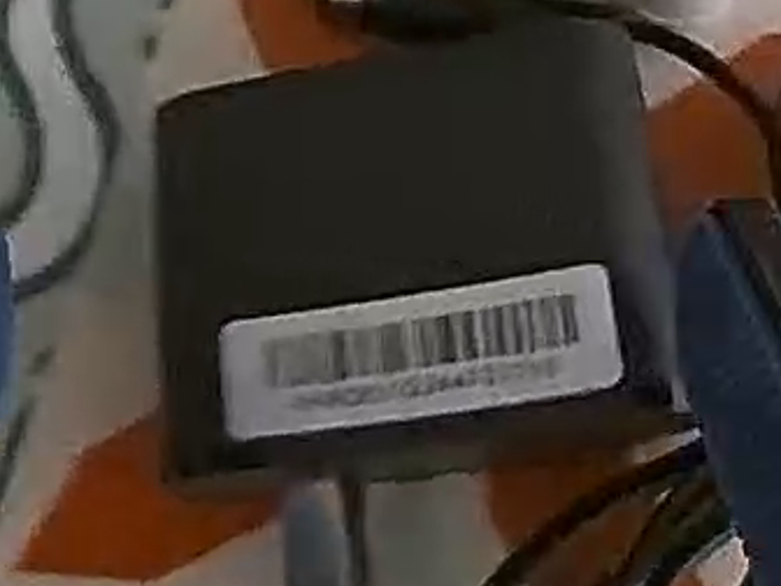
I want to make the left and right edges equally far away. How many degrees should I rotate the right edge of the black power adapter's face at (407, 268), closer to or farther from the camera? turn it 11 deg farther from the camera
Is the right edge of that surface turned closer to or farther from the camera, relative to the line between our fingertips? closer
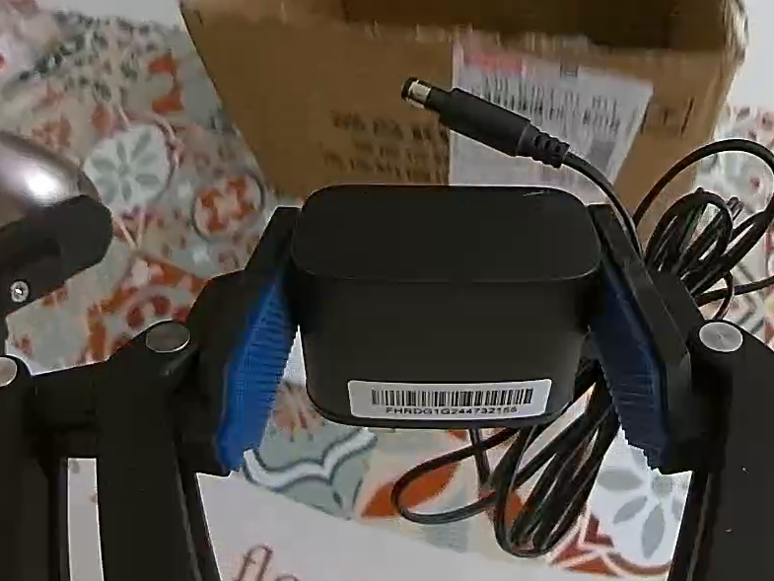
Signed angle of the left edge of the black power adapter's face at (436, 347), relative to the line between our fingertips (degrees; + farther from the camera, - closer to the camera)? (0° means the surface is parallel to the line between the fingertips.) -1
